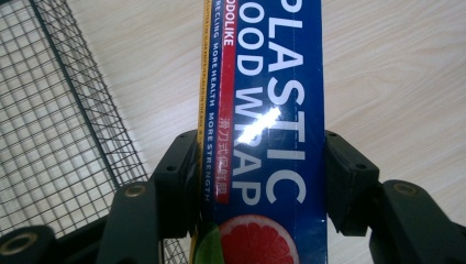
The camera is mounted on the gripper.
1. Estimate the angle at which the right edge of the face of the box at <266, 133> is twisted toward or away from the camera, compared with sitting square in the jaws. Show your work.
Normal (right, down, forward): x=0.12, y=-0.18, z=-0.98
Line between the fingertips: x=1.00, y=0.00, z=0.00
Result: 7° away from the camera
